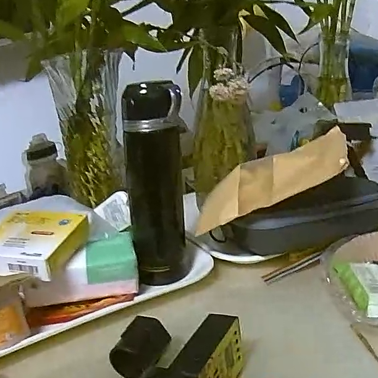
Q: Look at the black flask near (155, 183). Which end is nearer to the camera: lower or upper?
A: upper
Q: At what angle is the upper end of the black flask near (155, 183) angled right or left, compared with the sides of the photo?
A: left by 4 deg
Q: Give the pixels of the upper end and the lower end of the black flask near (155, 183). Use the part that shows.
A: (149, 80) and (165, 286)
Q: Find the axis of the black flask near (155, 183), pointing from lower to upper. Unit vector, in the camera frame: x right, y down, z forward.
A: (-0.06, -0.96, -0.28)
